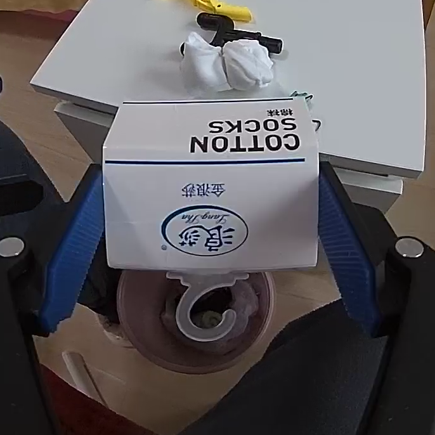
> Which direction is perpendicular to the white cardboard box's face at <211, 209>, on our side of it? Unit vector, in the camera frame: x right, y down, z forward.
x=-0.07, y=0.27, z=-0.96
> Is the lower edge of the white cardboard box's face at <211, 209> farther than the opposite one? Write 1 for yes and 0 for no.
1
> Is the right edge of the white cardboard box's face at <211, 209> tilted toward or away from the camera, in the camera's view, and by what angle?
toward by 5°
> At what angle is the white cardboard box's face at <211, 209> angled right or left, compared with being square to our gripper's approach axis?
left by 6°
